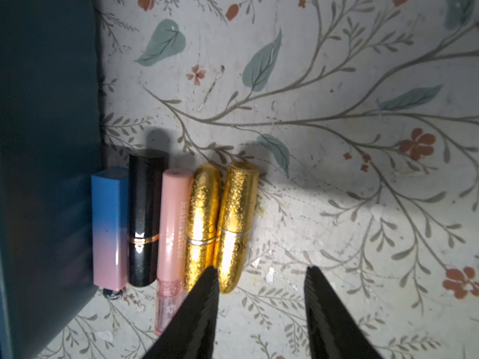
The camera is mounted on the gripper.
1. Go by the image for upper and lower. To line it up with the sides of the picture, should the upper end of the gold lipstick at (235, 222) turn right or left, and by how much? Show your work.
Ends: upper (243, 162); lower (226, 293)
Result: Turn it left by 7°
